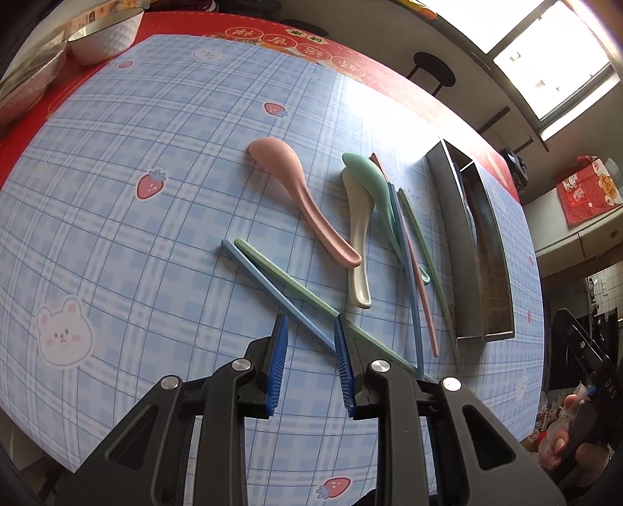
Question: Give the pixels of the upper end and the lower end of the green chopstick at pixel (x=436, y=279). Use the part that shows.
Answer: (x=398, y=189) and (x=460, y=373)

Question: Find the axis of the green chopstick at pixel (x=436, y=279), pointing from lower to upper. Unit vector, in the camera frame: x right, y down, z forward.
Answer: [-0.30, -0.93, 0.23]

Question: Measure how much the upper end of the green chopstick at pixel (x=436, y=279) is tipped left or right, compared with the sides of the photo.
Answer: 19° left

